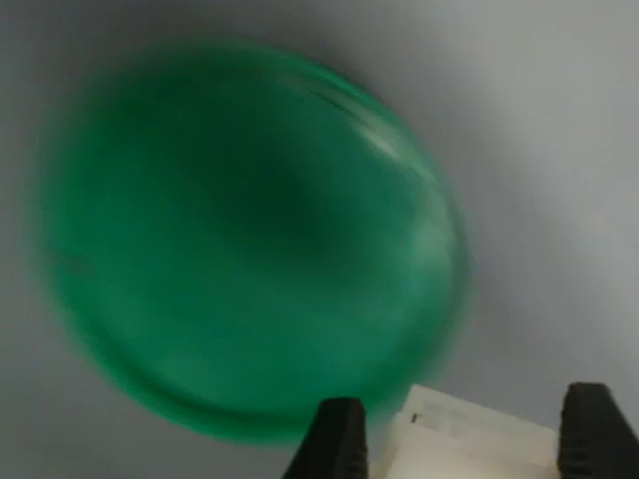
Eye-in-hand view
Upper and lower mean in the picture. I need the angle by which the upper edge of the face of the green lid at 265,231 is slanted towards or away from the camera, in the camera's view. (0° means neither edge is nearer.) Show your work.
Normal (right, down, forward): (-0.08, 0.35, -0.93)
Result: Towards by 20 degrees
